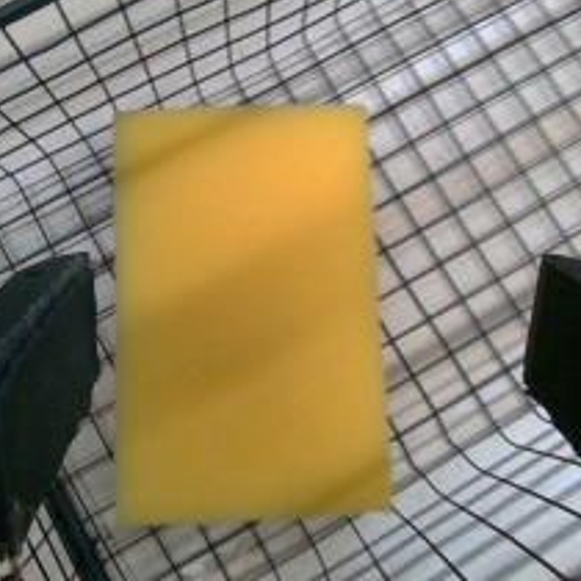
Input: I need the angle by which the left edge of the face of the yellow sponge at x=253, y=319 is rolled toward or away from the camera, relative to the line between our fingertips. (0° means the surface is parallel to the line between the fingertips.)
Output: 0°.
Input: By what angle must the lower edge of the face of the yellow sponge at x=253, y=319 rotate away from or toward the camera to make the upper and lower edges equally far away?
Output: Turn it 4° away from the camera.
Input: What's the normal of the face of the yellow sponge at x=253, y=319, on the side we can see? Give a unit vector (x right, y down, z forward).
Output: x=0.05, y=-0.11, z=-0.99
